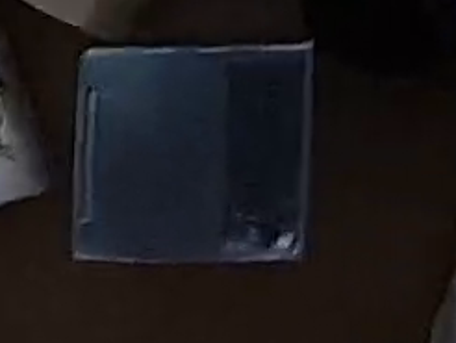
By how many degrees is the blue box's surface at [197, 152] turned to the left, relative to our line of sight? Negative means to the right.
4
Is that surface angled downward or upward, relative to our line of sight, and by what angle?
down by 6 degrees
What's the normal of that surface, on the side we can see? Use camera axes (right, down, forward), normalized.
(-0.04, 0.12, -0.99)
